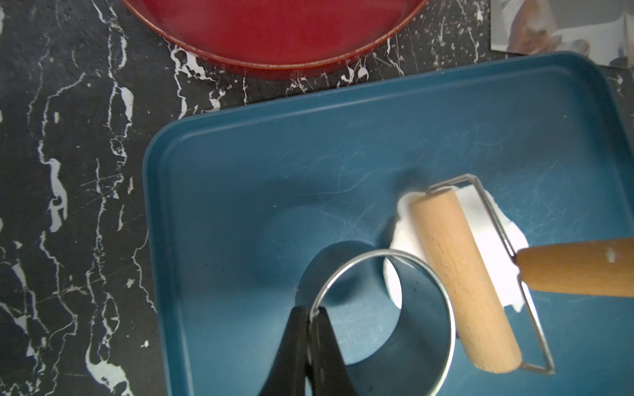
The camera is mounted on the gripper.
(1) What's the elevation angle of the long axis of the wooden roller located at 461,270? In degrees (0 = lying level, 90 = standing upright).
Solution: 2°.
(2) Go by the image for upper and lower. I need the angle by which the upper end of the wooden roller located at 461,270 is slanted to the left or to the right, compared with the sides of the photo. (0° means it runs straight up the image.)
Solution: Left by 21°.
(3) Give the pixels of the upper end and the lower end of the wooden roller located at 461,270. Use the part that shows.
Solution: 431,194 and 501,373
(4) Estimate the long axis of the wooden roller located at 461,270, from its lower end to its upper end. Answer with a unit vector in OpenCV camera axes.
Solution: (-0.32, -0.94, 0.11)
